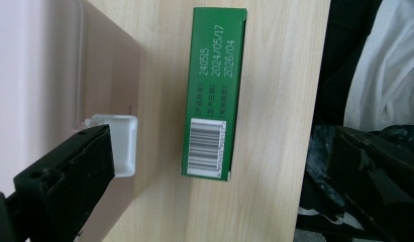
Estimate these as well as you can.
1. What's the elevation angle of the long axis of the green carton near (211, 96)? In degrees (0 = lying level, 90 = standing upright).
1°
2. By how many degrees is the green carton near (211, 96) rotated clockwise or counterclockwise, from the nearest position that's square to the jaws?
clockwise by 5°
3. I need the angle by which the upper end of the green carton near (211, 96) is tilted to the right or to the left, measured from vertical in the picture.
to the right by 5°
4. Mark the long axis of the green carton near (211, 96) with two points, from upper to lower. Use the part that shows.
(220, 6) and (204, 178)
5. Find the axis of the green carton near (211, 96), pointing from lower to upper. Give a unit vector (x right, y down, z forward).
(0.09, -0.99, -0.12)
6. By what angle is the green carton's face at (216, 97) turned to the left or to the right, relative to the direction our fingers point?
to the left by 9°
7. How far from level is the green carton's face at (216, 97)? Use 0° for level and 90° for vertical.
5°
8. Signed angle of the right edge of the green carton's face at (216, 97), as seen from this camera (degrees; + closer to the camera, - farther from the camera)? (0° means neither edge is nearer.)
4
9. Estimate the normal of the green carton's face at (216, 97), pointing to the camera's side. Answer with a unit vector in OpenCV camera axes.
(-0.11, 0.11, -0.99)
